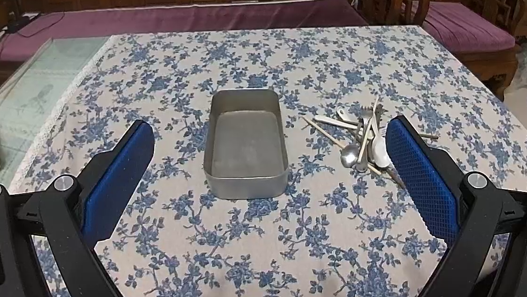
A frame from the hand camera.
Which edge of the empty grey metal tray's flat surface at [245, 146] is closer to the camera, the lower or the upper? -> Lower.
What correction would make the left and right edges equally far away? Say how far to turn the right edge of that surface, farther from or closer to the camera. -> Turn it 3 deg farther from the camera.
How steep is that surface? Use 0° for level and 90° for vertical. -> 1 deg.
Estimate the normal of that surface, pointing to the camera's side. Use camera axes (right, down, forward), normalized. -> [-0.01, -0.66, -0.75]
